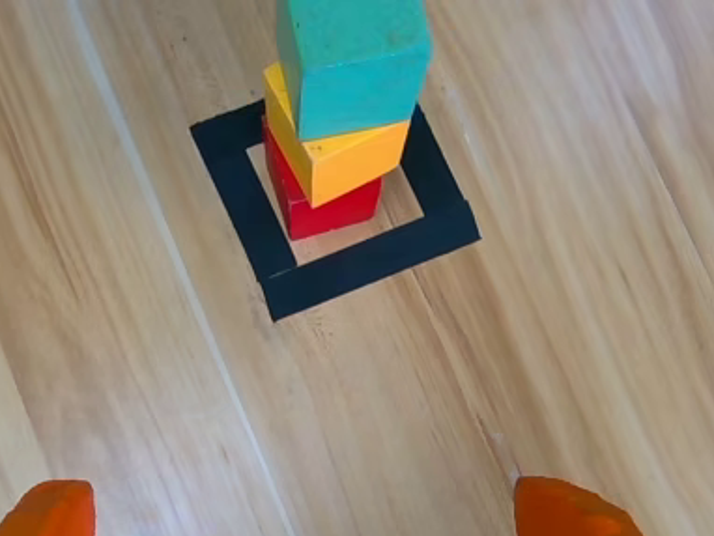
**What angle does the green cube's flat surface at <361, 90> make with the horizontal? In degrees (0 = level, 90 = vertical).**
89°

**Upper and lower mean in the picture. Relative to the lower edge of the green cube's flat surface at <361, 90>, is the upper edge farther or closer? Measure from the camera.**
Closer

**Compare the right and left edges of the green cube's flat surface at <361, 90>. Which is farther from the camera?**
The right edge

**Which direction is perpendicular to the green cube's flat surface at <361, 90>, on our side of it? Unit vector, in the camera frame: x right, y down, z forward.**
[0.24, 0.91, -0.33]

